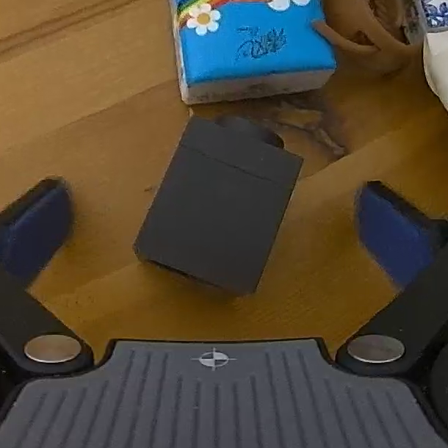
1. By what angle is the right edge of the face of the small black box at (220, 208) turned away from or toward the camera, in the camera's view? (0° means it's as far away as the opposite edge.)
away from the camera by 6°
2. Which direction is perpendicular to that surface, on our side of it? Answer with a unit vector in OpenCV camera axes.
(0.10, -0.03, -0.99)
